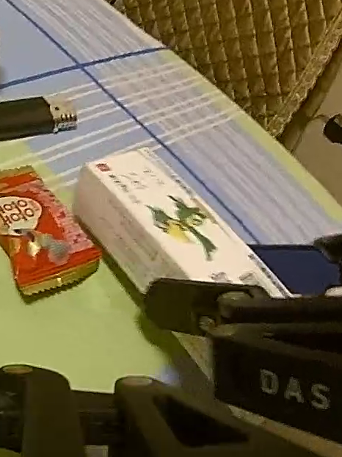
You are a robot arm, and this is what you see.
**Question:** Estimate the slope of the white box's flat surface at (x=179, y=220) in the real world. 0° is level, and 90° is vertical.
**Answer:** 8 degrees

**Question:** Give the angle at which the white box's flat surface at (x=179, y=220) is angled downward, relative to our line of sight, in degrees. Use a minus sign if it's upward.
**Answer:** -47

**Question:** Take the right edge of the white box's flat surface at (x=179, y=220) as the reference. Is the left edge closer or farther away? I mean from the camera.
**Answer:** closer

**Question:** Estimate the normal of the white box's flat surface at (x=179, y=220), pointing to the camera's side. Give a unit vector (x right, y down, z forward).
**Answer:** [0.30, -0.68, -0.66]

